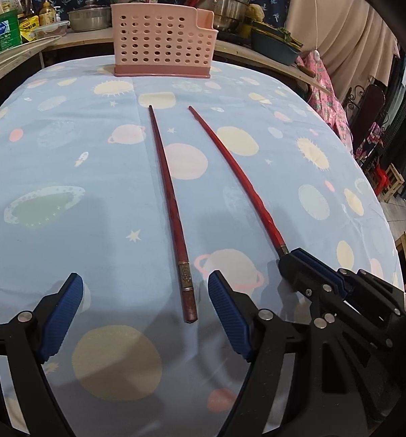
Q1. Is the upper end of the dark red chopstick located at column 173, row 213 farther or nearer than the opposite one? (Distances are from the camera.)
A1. farther

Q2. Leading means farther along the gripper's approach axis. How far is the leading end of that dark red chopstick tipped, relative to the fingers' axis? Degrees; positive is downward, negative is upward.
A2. -43

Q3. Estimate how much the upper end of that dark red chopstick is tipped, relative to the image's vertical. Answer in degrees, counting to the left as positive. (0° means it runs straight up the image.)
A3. 11

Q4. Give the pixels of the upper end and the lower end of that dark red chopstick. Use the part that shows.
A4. column 150, row 105 and column 191, row 322

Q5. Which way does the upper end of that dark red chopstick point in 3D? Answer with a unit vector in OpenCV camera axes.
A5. x=-0.23, y=-0.85, z=0.47

